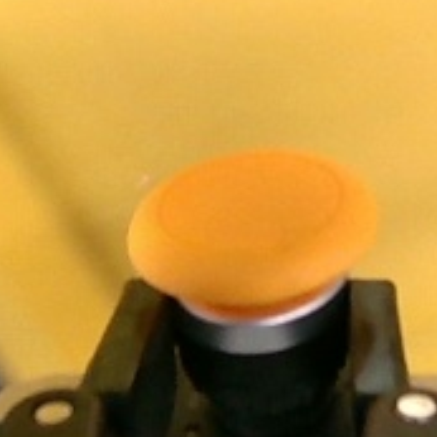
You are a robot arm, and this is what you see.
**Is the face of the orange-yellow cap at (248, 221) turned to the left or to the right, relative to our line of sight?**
left

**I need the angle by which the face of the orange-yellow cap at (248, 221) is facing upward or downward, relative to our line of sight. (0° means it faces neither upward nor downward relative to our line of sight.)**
up by 51 deg

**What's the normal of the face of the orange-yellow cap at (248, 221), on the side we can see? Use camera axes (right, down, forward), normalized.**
(-0.14, -0.78, -0.61)

